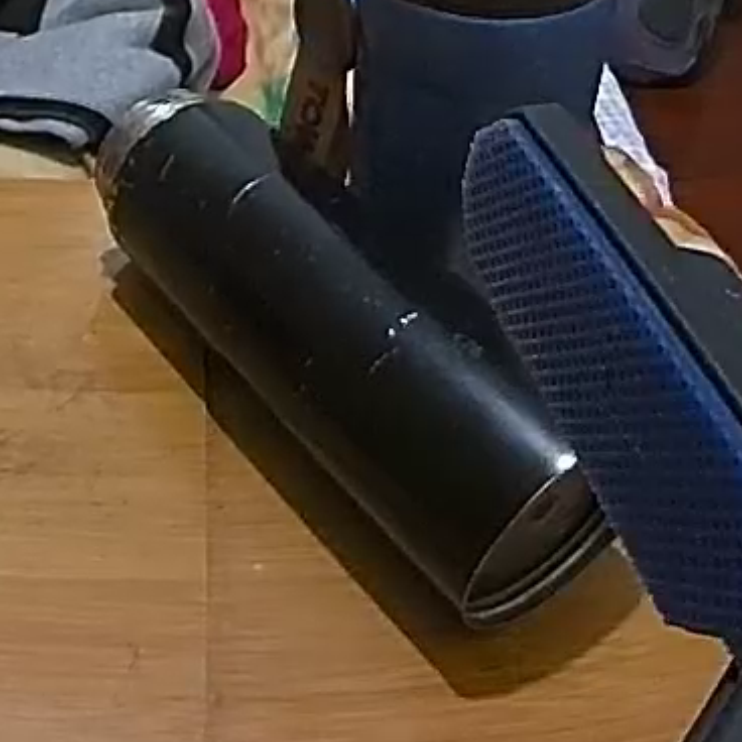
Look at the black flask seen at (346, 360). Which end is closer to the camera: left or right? right
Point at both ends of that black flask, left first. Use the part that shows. (118, 132) and (573, 578)
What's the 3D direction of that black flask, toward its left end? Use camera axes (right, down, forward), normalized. [-0.58, -0.58, 0.57]
